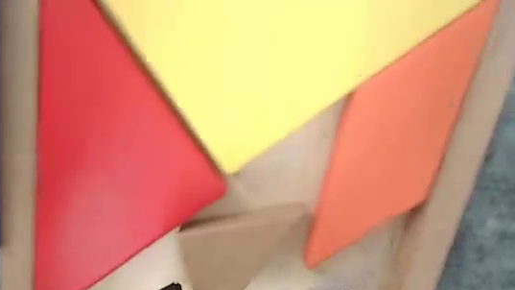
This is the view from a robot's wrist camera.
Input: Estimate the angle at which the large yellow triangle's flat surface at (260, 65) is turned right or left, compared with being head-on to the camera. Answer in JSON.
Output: {"direction": "right", "degrees": 1}
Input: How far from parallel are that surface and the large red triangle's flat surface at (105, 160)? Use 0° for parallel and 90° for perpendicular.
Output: 0°
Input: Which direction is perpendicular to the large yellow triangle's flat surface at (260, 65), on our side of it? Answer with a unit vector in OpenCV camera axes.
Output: [0.01, 0.16, -0.99]
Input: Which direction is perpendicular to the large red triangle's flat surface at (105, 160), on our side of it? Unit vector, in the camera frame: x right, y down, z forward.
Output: [0.02, 0.16, -0.99]
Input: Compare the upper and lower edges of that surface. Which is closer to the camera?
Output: upper
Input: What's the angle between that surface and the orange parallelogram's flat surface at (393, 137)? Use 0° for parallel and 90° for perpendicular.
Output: 1°
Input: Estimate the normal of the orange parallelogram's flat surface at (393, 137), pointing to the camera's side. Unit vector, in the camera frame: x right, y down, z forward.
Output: [0.01, 0.15, -0.99]
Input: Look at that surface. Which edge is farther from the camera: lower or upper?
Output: lower
